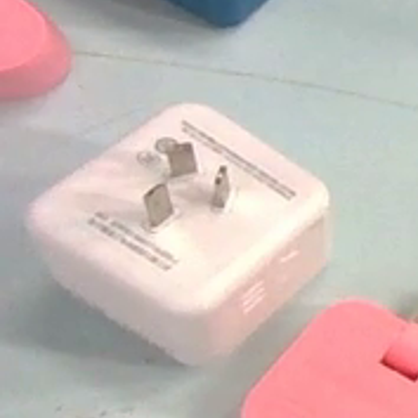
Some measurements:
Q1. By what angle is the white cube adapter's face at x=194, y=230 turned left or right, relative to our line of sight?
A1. left by 5 deg

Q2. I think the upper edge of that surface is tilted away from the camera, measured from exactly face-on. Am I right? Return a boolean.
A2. true

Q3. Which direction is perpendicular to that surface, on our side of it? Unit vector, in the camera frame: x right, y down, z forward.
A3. [-0.08, -0.42, -0.91]

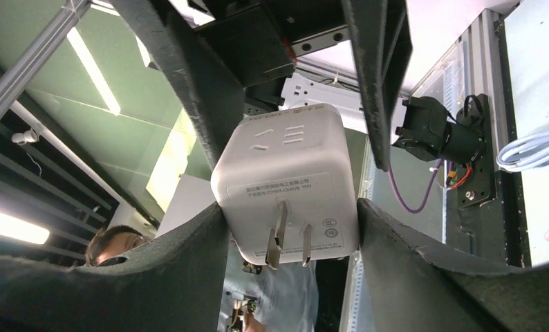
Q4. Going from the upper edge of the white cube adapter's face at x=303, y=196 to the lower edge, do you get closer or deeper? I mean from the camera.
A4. deeper

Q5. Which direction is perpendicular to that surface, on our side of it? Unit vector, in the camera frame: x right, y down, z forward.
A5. [-0.12, 0.48, -0.87]

